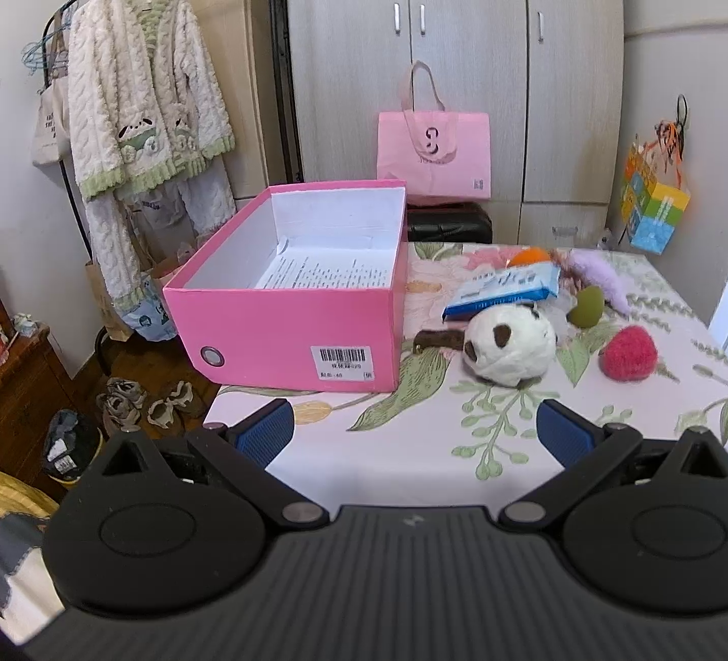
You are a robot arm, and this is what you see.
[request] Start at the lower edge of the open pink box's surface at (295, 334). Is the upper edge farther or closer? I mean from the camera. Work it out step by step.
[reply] Normal (right, down, forward): (-0.14, 0.62, -0.77)
Result: Closer.
